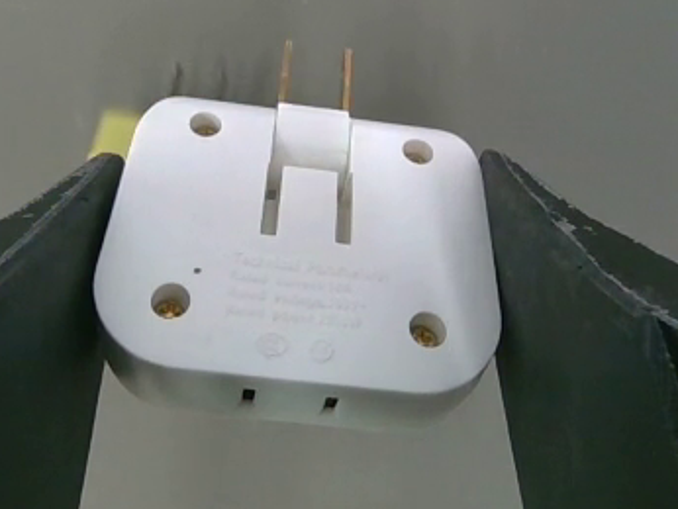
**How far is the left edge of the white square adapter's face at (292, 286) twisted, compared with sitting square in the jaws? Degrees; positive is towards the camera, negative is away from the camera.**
7

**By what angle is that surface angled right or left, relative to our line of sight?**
right by 8°

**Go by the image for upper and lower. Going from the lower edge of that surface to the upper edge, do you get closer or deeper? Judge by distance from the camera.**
deeper

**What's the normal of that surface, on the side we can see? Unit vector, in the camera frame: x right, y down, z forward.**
(0.16, -0.55, -0.82)

